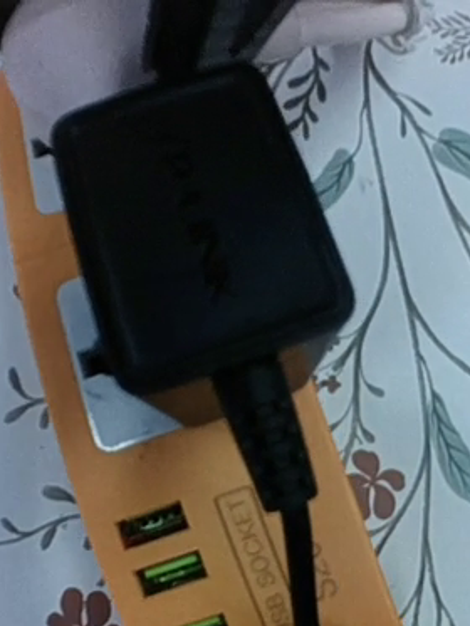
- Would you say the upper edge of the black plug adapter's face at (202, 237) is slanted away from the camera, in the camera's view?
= yep
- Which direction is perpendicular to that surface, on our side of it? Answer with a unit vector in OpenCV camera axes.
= x=-0.02, y=-0.25, z=-0.97
